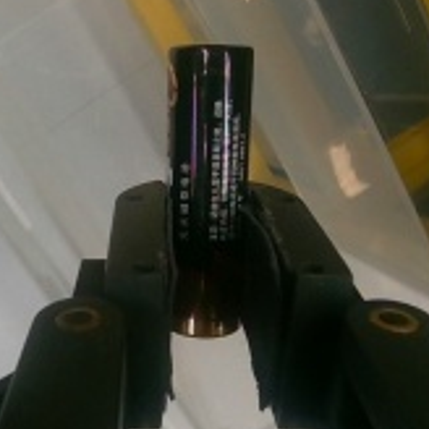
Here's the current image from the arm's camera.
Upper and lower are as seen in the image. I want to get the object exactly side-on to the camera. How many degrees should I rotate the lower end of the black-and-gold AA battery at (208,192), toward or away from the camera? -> turn it toward the camera by 7°
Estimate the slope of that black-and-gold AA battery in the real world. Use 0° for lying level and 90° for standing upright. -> 2°
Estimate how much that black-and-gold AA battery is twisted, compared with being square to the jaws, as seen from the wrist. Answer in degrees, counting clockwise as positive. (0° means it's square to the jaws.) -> -1
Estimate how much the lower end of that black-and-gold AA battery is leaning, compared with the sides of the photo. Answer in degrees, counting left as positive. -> 0
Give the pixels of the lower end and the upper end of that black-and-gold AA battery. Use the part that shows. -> (208,336) and (208,45)
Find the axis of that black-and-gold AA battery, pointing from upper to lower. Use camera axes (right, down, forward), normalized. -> (0.00, 0.99, 0.16)
